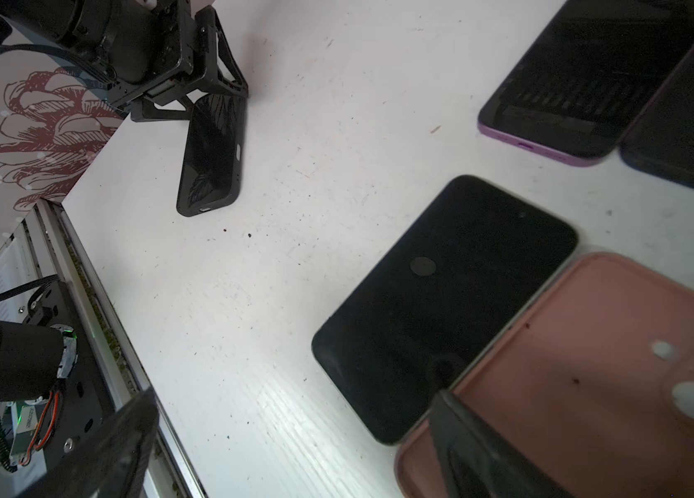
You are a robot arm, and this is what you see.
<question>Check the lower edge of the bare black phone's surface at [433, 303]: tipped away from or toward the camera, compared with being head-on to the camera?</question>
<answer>toward</answer>
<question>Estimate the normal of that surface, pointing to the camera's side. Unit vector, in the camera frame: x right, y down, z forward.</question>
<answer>(-0.27, -0.34, -0.90)</answer>
